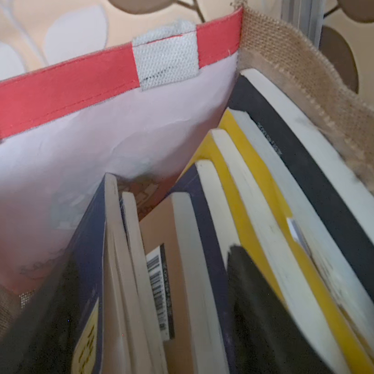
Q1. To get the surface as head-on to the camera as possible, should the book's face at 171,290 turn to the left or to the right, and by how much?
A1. Turn it 49 degrees to the right.

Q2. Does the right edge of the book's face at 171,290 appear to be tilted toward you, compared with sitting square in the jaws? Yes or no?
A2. Yes.

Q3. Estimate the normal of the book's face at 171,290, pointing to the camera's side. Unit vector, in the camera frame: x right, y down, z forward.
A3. x=-0.72, y=-0.15, z=-0.68

